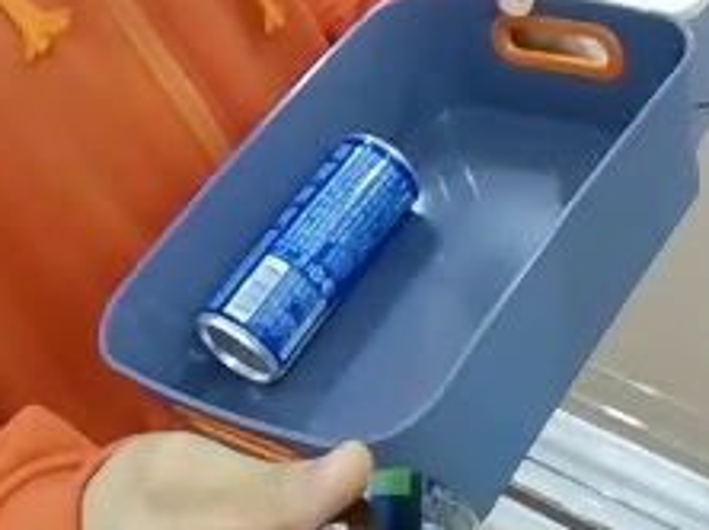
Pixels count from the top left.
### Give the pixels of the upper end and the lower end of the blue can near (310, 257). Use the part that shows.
(400, 152) and (223, 364)

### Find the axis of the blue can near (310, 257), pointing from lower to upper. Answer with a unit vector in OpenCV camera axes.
(0.57, -0.71, 0.42)

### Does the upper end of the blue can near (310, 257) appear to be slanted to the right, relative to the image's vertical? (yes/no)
Yes.

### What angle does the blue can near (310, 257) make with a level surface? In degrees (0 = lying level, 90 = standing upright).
2°.

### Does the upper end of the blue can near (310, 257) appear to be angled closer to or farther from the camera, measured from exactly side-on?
Farther.

